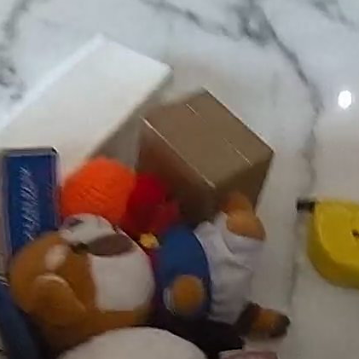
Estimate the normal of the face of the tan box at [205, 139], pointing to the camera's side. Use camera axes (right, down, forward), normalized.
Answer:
(0.12, -0.67, -0.74)
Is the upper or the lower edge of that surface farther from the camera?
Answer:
the upper edge
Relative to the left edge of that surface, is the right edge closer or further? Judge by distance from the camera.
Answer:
further
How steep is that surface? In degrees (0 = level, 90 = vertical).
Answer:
0°
